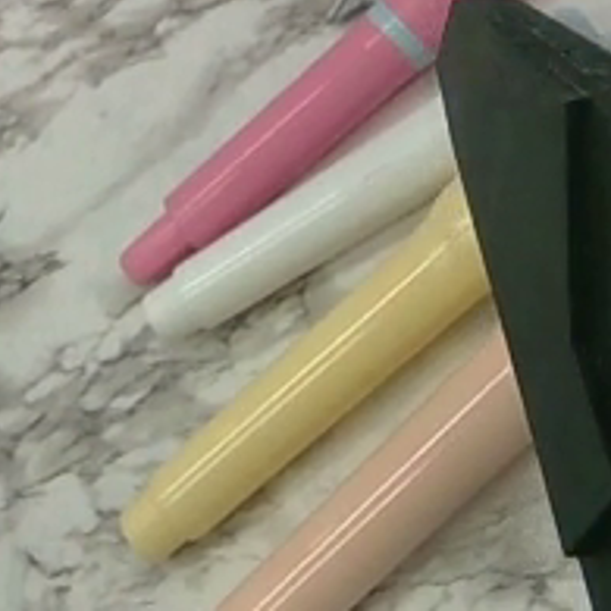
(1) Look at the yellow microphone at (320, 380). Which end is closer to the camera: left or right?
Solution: Right
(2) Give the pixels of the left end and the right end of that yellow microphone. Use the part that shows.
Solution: (135, 546) and (496, 222)
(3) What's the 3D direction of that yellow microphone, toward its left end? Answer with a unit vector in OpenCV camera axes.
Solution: x=-0.73, y=0.64, z=0.23
